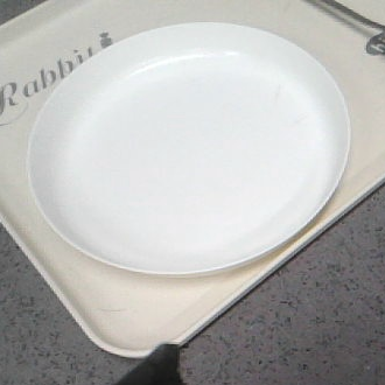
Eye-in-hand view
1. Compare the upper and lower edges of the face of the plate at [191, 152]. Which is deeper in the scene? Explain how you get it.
Normal (right, down, forward): x=-0.20, y=-0.57, z=-0.80
Result: the upper edge
